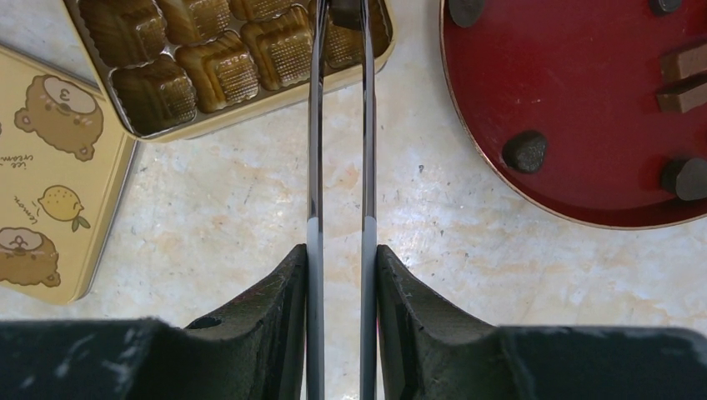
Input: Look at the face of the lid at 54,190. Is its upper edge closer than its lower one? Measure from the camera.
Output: yes
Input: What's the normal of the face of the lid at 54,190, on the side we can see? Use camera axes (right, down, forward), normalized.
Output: [-0.01, 0.21, -0.98]
